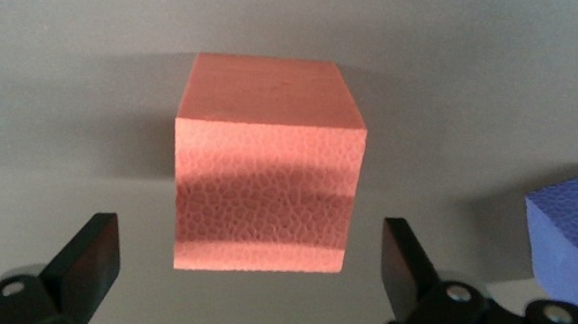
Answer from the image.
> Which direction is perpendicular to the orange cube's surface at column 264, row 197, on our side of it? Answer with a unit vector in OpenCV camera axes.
x=0.09, y=0.54, z=-0.84
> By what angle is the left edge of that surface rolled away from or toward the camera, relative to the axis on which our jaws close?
toward the camera by 4 deg
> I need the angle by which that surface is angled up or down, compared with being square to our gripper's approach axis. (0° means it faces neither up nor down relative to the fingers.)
down by 16 deg
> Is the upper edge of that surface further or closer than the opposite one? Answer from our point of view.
closer
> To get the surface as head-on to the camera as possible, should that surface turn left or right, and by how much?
turn it left by 3 deg
